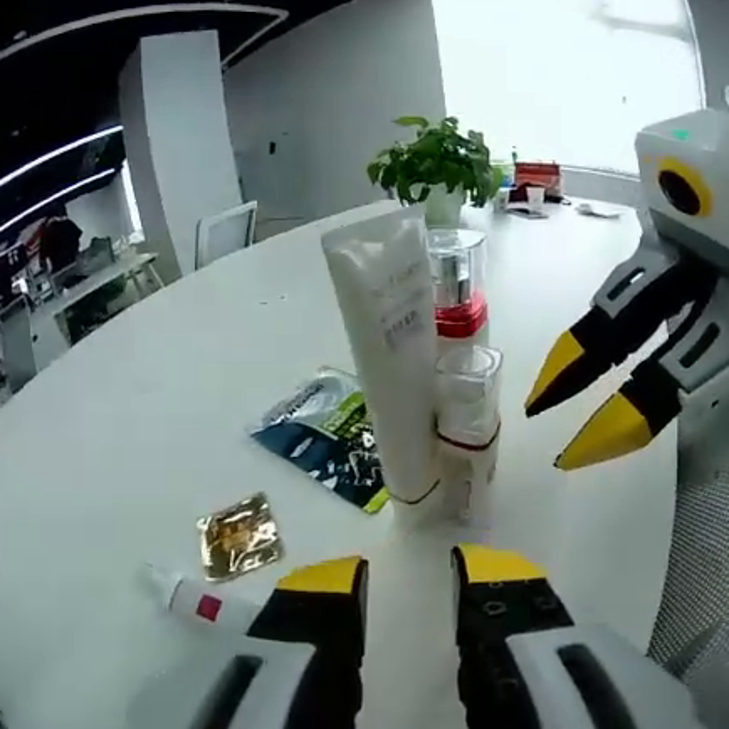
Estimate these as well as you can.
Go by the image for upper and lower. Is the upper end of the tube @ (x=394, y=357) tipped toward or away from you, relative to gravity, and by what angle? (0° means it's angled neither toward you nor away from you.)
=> 4° away from me.
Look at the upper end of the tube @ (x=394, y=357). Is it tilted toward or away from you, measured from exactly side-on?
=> Toward me.
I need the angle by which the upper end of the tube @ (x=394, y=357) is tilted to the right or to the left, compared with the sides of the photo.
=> 8° to the left.
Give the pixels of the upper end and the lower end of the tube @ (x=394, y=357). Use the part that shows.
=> (x=375, y=210) and (x=414, y=504)
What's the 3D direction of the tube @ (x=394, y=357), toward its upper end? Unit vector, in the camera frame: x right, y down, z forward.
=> x=-0.16, y=-0.86, z=-0.48
